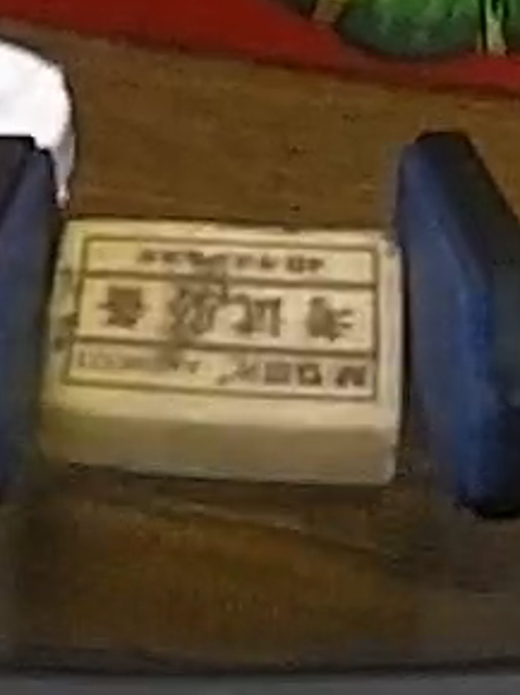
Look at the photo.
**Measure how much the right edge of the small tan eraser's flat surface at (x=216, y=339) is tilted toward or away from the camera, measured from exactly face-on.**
1° toward

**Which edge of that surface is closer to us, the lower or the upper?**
Lower

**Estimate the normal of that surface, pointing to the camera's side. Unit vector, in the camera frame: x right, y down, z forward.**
[0.00, -0.68, -0.73]

